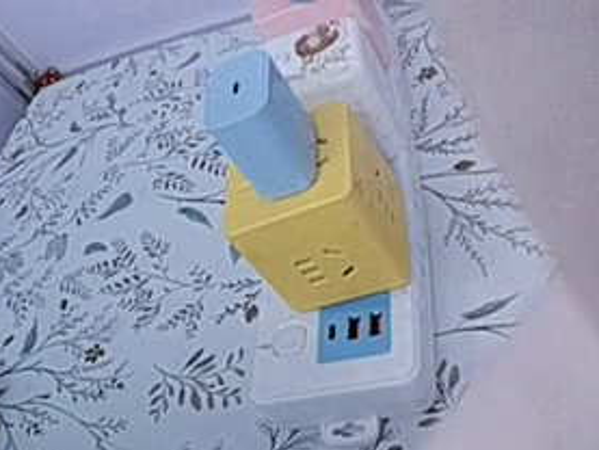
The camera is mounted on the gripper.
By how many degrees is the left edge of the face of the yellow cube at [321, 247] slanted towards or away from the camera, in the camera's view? Away from the camera by 1°
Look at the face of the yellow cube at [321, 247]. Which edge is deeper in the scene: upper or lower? The lower edge
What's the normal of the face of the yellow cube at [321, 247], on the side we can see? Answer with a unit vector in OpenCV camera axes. x=-0.03, y=0.72, z=-0.69
